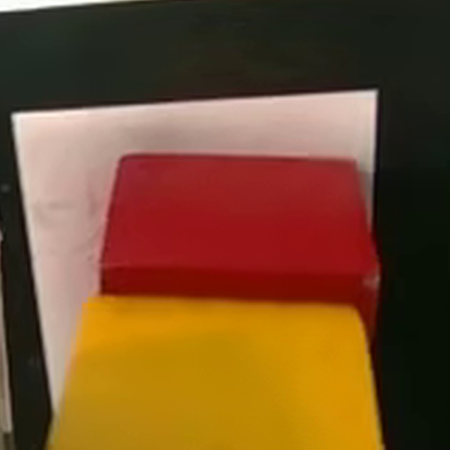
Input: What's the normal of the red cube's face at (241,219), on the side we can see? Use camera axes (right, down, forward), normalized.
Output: x=0.03, y=-0.87, z=-0.49
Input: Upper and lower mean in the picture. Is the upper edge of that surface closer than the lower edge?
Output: No
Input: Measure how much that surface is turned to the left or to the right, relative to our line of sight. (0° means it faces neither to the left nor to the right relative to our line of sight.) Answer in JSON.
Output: {"direction": "right", "degrees": 4}
